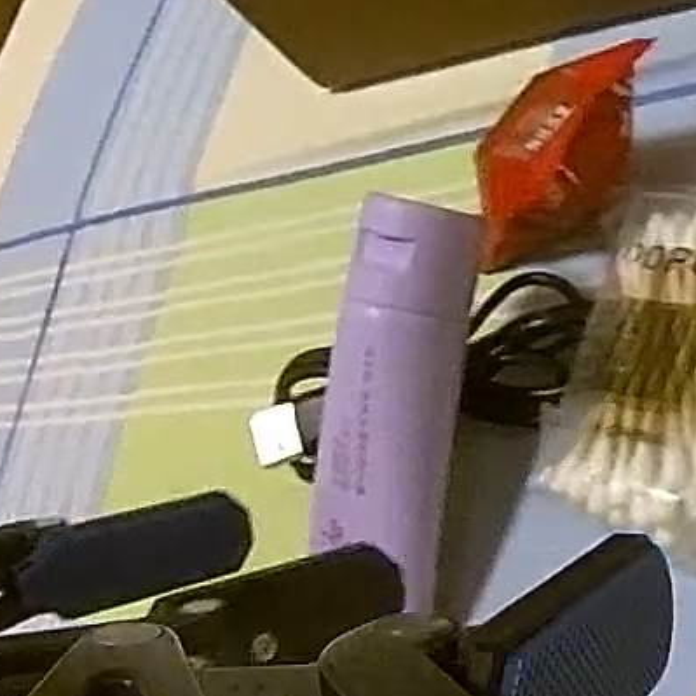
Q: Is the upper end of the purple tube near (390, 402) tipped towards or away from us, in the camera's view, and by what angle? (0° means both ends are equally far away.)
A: 8° towards
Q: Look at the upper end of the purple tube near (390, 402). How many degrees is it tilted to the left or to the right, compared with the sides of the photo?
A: 8° right
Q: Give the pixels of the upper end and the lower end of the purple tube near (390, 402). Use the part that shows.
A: (424, 202) and (368, 603)
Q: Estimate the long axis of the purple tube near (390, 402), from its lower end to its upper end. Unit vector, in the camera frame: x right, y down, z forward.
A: [0.17, -0.98, -0.10]
